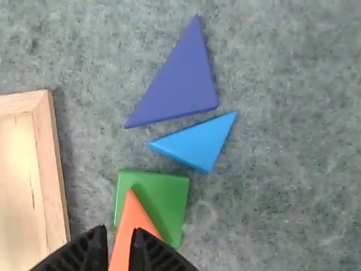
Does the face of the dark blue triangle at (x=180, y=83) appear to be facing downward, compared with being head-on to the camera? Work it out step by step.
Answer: Normal (right, down, forward): x=0.13, y=-0.15, z=-0.98
Result: no
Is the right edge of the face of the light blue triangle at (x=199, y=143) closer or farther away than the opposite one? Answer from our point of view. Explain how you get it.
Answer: Normal (right, down, forward): x=0.11, y=-0.17, z=-0.98
Result: farther away
